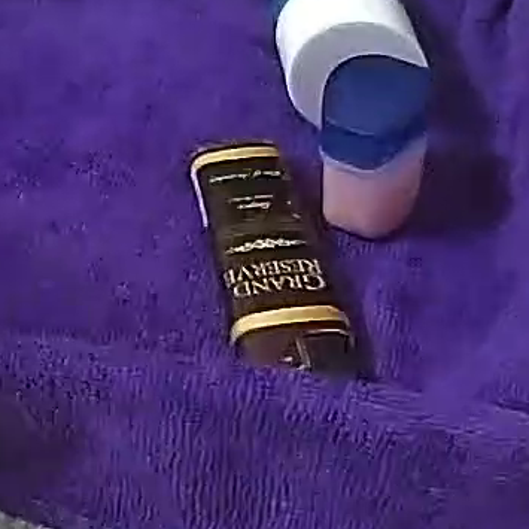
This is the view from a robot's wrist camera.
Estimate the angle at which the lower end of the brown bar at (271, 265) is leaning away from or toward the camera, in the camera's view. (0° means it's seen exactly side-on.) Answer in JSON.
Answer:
{"direction": "toward", "degrees": 48}
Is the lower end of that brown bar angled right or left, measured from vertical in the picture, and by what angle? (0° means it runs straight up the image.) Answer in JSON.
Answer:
{"direction": "right", "degrees": 18}
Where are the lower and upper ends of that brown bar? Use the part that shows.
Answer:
(311, 391) and (228, 140)
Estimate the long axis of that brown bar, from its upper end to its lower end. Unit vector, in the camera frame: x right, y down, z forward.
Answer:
(0.20, 0.66, -0.73)
